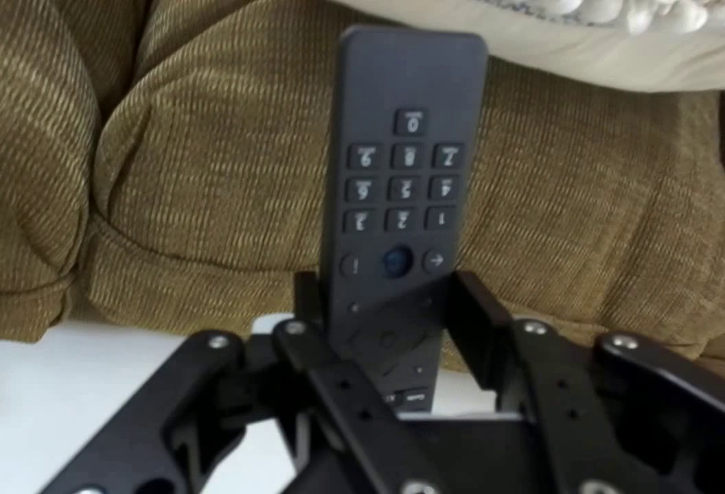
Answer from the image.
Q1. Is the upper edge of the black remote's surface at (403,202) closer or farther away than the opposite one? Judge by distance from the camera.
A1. closer

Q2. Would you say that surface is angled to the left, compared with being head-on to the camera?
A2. no

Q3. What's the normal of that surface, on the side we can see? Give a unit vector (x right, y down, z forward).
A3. (0.31, 0.28, -0.91)

